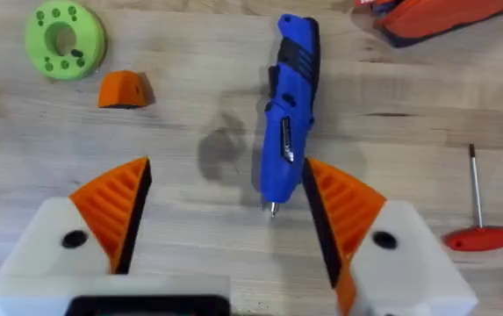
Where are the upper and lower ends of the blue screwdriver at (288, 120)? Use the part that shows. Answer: (305, 15) and (273, 216)
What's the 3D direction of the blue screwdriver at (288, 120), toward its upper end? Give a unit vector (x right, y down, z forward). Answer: (0.15, -0.99, -0.09)
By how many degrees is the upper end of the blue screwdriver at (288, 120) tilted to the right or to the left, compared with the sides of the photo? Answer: 9 degrees right
